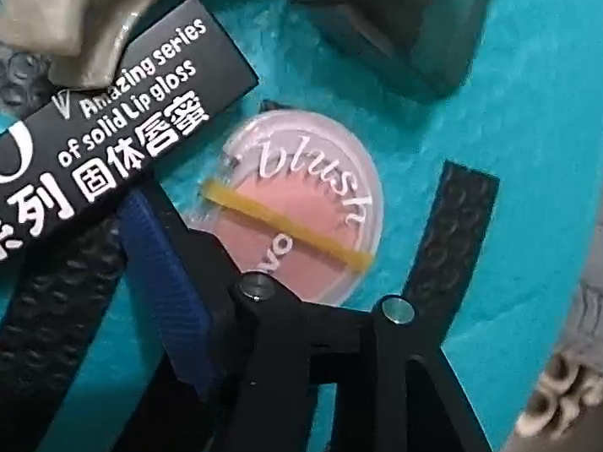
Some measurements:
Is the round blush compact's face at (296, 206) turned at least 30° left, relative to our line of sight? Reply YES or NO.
NO
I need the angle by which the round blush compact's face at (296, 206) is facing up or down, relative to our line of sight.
Down by 13°.
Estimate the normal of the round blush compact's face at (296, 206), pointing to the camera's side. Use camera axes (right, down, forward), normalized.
x=0.30, y=0.25, z=-0.92
